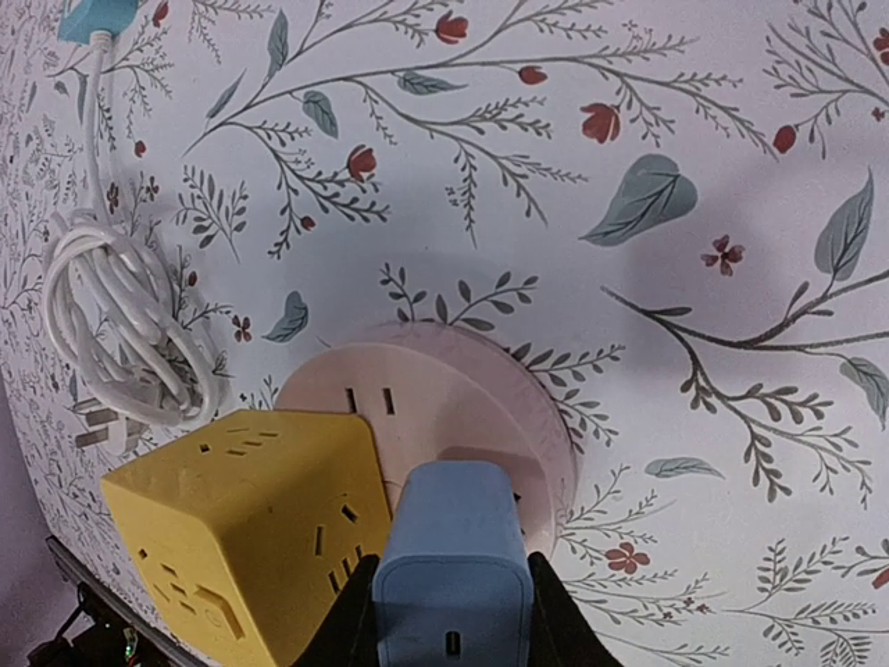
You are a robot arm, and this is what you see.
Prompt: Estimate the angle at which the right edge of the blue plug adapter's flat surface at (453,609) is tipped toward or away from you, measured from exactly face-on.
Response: toward by 5°

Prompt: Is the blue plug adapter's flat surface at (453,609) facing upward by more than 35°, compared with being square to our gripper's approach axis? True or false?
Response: false

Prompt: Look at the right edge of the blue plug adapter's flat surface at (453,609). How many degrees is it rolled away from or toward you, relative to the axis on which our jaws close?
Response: toward by 4°

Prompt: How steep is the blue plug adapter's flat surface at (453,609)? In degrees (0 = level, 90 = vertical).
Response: 21°

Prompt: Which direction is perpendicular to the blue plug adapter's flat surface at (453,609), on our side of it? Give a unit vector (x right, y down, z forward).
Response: x=-0.09, y=0.06, z=-0.99

